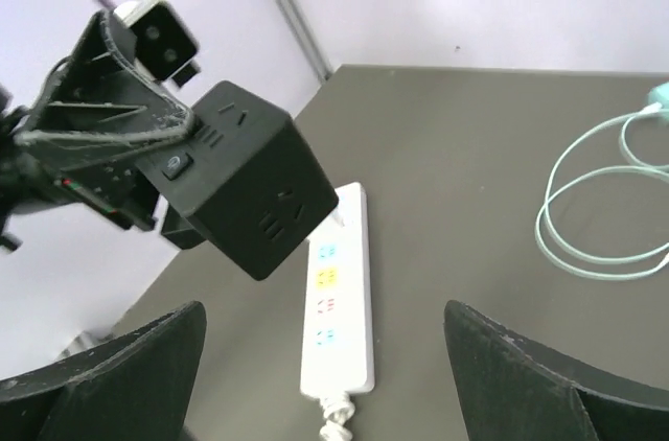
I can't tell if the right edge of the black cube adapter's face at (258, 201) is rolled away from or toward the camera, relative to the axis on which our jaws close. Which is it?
away
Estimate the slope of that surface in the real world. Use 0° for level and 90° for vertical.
82 degrees
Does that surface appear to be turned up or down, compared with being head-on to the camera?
down
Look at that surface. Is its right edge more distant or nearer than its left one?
more distant
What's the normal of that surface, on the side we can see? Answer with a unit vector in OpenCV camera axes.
[0.65, 0.45, -0.61]
